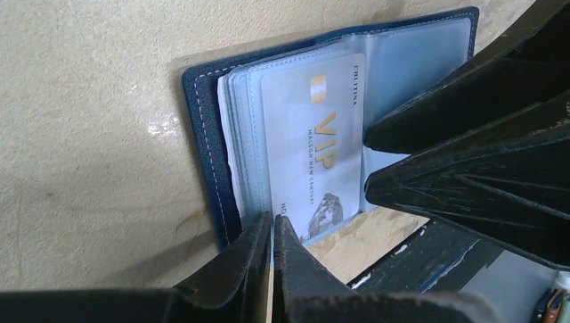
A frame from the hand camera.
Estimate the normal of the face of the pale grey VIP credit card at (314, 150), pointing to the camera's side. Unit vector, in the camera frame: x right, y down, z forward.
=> [0.59, 0.34, -0.73]
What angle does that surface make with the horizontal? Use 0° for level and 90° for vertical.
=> 3 degrees
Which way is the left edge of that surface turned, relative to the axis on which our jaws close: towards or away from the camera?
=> towards
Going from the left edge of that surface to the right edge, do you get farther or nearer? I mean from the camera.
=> farther
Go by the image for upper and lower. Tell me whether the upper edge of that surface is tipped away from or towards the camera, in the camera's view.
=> towards
